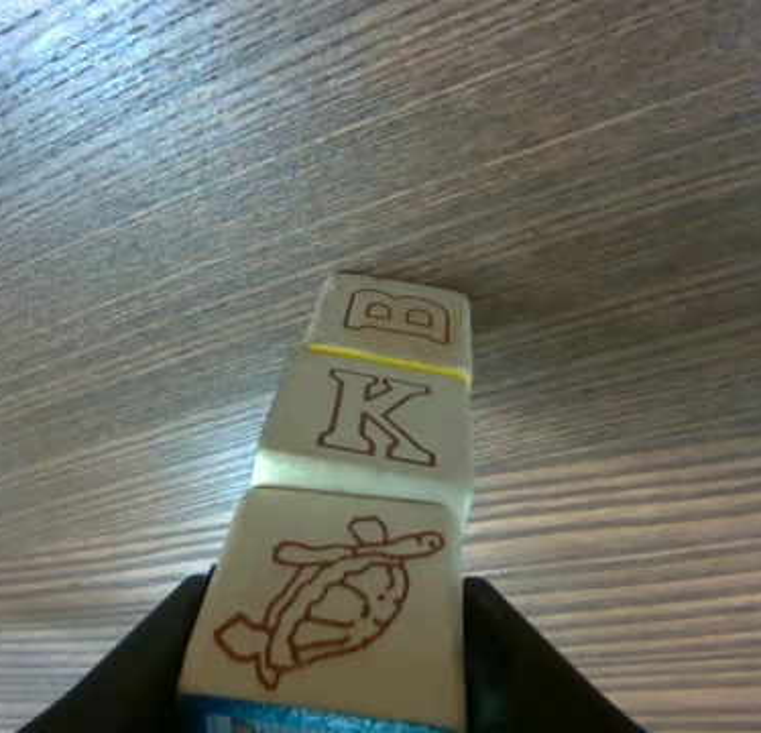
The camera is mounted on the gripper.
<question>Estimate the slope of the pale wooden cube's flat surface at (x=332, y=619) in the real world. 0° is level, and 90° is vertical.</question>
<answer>84 deg</answer>
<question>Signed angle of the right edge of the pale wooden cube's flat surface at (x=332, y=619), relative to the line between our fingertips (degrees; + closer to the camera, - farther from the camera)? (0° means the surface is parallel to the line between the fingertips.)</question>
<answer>-4</answer>
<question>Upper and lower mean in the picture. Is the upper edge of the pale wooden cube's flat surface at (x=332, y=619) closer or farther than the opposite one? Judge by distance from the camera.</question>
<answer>farther</answer>
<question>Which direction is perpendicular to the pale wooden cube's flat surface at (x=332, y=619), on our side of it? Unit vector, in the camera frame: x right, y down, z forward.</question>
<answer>[0.11, -0.77, -0.63]</answer>
